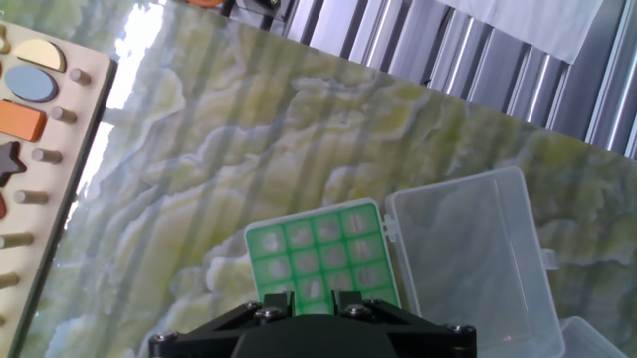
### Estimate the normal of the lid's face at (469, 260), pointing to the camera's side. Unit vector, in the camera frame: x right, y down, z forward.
(0.00, -0.05, -1.00)

